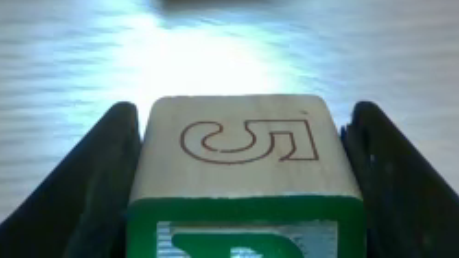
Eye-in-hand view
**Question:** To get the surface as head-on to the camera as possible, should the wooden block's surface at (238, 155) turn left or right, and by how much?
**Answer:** turn it 2 degrees right

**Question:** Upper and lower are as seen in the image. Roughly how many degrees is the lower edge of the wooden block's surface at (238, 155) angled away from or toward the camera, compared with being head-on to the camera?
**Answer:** 57 degrees toward

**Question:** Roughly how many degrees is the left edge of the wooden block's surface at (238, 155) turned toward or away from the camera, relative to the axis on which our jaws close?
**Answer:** 2 degrees away

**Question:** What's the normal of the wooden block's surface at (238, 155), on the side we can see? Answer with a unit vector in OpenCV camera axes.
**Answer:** (-0.02, -0.86, -0.51)

